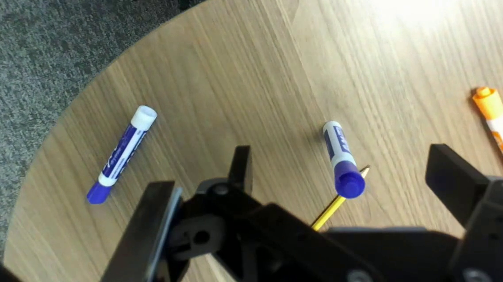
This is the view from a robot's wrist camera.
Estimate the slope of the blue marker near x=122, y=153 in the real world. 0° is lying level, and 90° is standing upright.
3°

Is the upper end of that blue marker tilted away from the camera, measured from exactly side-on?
no

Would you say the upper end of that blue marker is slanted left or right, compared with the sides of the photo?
right

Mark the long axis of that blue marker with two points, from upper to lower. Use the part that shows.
x=150, y=108 and x=92, y=203

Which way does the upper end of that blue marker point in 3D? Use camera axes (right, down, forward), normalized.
(0.54, -0.80, -0.27)

